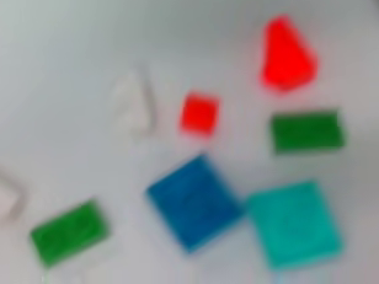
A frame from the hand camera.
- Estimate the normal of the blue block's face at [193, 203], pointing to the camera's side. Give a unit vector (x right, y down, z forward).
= (-0.02, -0.35, -0.94)
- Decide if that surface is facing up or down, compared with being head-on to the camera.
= Up.
